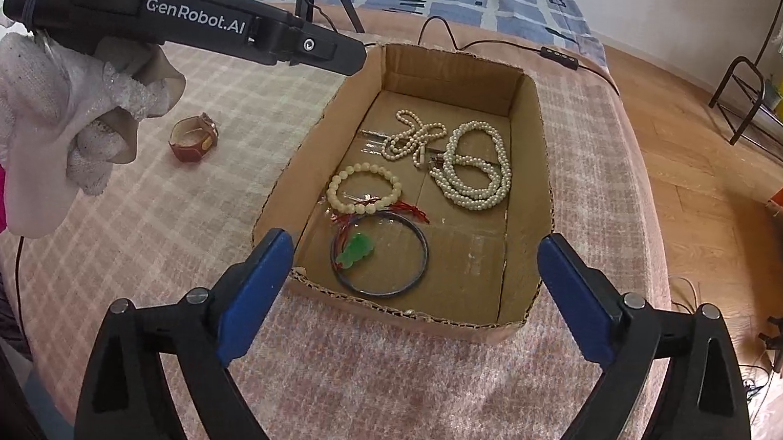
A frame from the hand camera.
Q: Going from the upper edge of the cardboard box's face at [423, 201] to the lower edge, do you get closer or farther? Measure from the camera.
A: Closer
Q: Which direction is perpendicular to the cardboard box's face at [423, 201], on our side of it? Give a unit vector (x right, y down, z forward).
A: [0.02, -0.52, -0.85]
